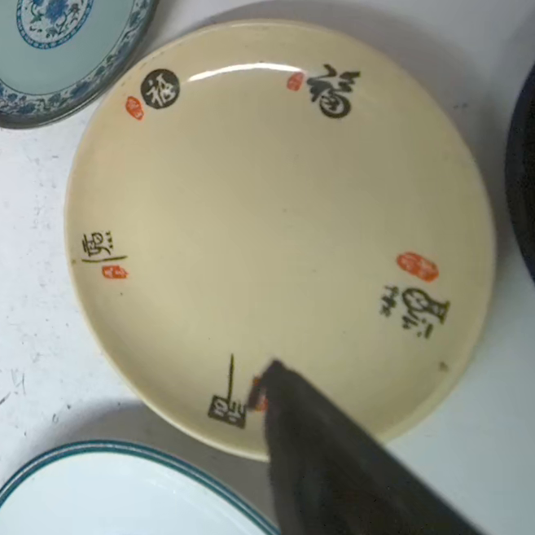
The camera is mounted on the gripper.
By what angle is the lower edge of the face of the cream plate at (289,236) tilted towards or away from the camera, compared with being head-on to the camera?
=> 4 degrees towards
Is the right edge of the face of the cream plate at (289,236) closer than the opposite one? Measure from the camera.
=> yes
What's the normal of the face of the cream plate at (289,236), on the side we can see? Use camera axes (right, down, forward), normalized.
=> x=-0.27, y=-0.04, z=-0.96
